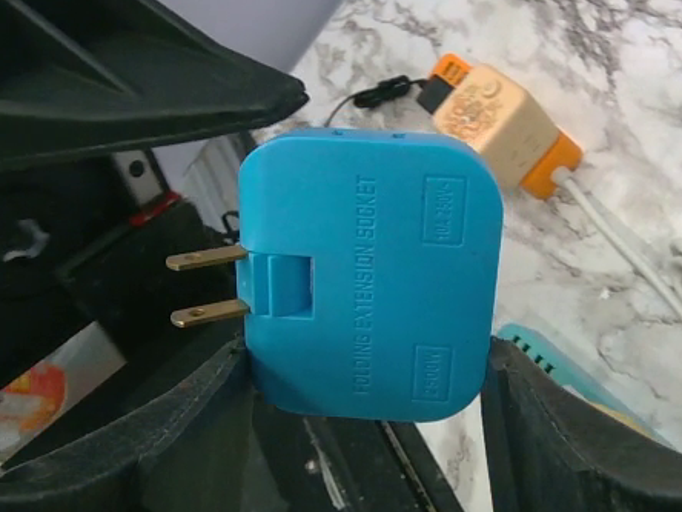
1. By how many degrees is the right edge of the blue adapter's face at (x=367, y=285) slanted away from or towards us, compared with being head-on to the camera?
7 degrees towards
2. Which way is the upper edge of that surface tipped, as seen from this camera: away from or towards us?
towards
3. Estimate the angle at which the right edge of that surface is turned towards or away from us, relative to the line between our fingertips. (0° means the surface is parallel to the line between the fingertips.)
3 degrees towards
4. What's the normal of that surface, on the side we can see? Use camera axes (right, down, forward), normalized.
(-0.16, 0.29, -0.94)
